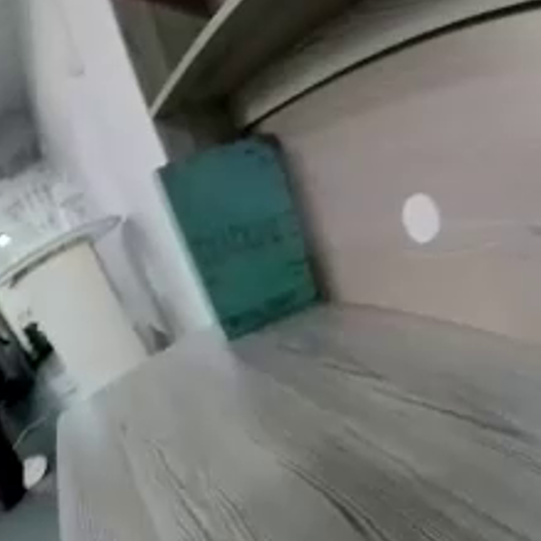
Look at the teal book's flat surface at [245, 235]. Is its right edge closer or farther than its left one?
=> farther
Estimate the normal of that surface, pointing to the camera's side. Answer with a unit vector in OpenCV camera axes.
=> (0.41, 0.04, -0.91)
